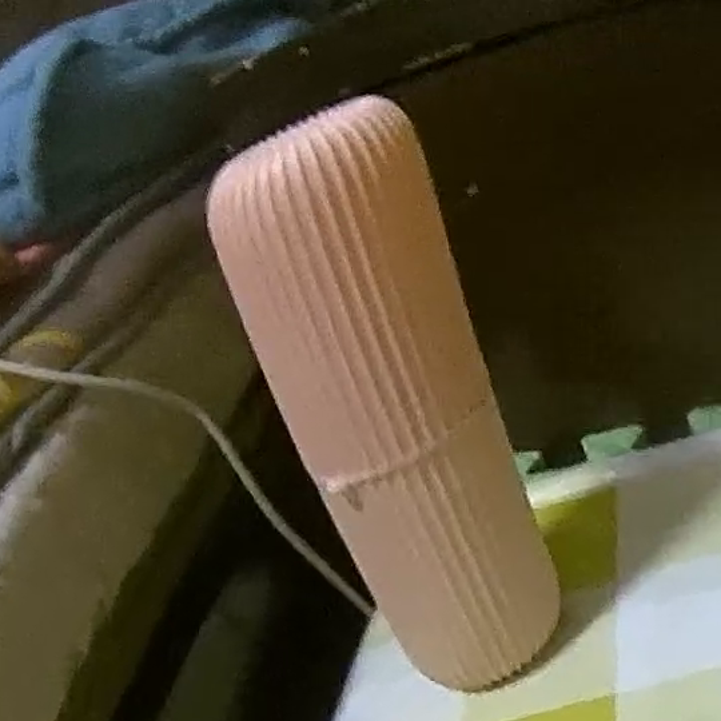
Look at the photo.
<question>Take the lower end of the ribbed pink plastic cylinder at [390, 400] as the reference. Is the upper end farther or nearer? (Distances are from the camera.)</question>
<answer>nearer</answer>
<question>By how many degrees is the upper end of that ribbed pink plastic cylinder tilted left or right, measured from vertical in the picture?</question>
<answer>18° left</answer>
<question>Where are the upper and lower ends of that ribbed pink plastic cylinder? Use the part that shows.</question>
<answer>[314, 116] and [496, 682]</answer>
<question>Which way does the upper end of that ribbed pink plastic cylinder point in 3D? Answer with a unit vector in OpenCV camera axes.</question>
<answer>[-0.35, -0.88, -0.33]</answer>
